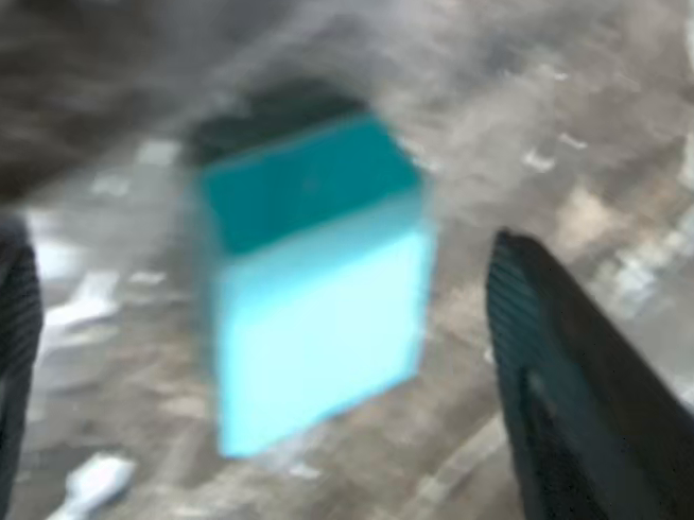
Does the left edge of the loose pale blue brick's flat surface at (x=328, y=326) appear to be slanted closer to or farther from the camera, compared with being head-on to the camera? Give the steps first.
Normal (right, down, forward): x=0.47, y=0.69, z=-0.55
Result: closer
